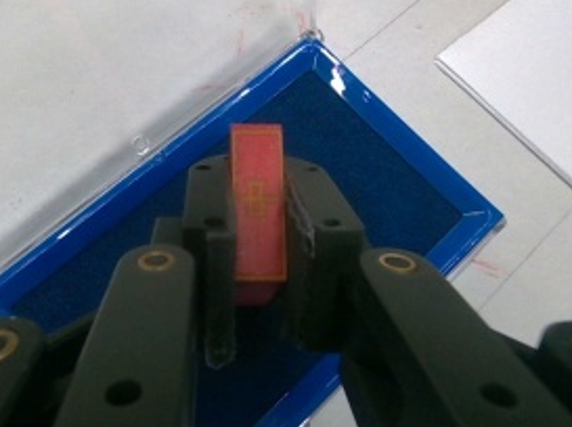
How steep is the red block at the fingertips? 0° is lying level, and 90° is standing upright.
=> 5°
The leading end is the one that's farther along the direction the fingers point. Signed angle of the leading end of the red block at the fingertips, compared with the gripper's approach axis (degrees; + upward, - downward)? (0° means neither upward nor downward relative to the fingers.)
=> 63
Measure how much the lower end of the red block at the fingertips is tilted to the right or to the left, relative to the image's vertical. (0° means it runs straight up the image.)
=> to the right by 3°
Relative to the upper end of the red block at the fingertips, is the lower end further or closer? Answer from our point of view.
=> closer
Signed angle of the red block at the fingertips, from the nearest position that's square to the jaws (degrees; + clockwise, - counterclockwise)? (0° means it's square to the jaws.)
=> -3
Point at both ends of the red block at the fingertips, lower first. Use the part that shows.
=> <265, 304> and <255, 123>
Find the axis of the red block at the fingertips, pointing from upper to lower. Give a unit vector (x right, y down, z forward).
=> (0.07, 0.98, -0.21)
